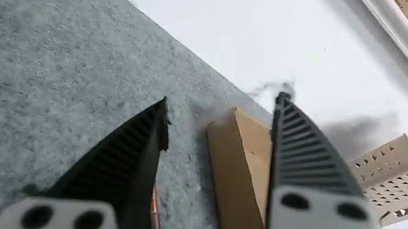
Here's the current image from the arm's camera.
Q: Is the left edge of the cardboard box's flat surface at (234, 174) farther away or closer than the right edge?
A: farther away
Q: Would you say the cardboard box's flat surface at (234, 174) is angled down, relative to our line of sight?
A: nope
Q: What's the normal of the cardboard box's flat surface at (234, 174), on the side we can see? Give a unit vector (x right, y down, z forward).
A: x=-0.69, y=-0.41, z=-0.60
